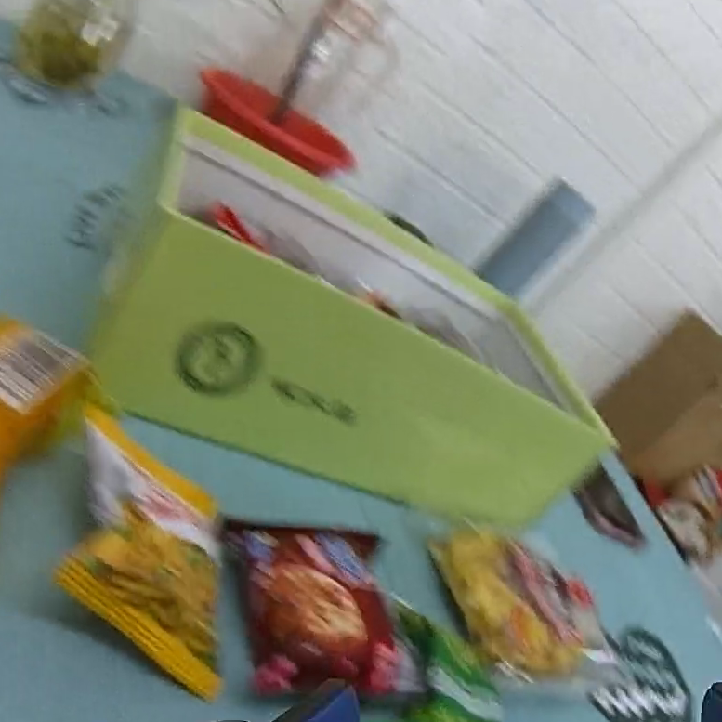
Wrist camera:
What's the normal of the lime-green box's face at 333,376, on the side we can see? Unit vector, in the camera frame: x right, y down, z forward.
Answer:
[0.21, 0.57, -0.79]
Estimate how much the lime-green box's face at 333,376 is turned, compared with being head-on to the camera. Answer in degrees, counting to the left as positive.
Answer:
-13
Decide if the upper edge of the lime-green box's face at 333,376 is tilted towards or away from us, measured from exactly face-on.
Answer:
towards us
